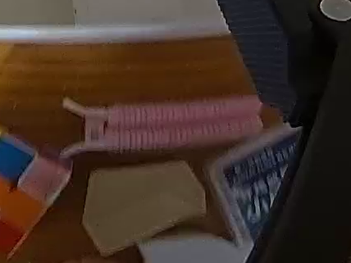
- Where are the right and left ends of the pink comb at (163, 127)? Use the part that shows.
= (263, 116) and (62, 130)
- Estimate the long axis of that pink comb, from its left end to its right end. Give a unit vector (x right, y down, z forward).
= [0.98, -0.05, 0.20]
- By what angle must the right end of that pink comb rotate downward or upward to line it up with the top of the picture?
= turn it 4 degrees down
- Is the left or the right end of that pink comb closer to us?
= left
